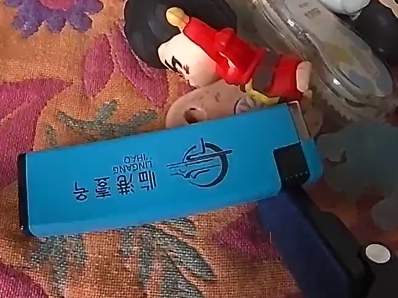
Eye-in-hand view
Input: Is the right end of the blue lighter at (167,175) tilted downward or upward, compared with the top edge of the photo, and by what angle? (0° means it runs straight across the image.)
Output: 12° upward.
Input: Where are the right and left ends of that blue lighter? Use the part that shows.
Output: (315,136) and (16,200)
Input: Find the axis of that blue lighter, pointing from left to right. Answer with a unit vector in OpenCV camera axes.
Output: [0.97, -0.21, 0.14]
